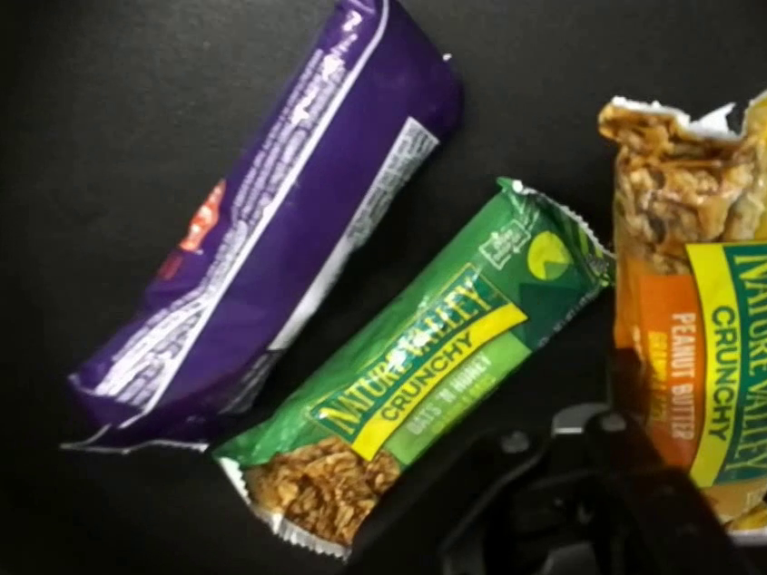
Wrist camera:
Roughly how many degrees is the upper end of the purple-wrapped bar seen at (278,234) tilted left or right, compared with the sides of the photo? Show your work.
Ends: upper (425,27); lower (113,465)
Result: 35° right.
